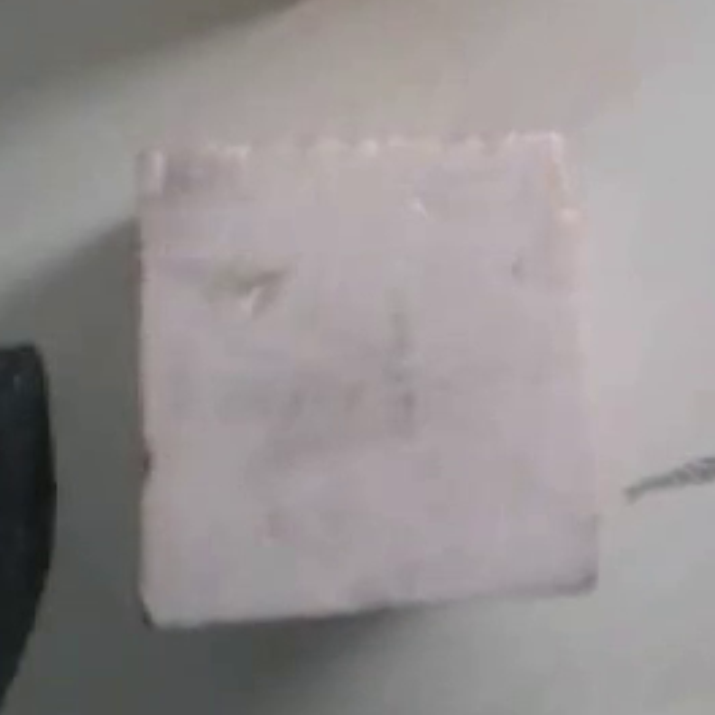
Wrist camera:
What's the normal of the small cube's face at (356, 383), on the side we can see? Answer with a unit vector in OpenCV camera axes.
(-0.02, 0.00, -1.00)

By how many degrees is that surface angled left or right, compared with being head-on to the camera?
1 deg left

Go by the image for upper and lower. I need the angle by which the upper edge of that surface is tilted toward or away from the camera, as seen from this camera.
1 deg toward

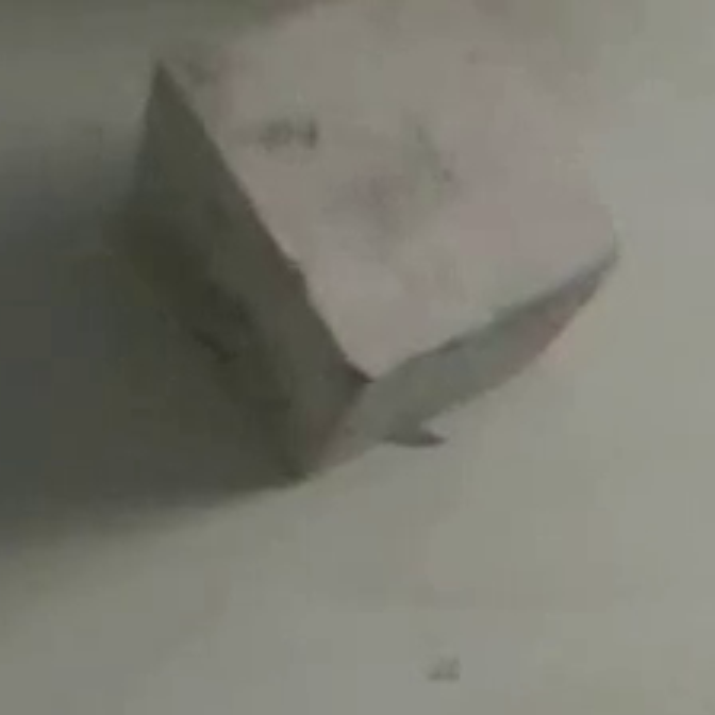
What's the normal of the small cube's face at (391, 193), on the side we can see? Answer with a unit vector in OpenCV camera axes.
(0.21, -0.37, -0.91)

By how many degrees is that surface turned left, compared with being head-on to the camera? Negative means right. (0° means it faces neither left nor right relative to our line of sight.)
-15

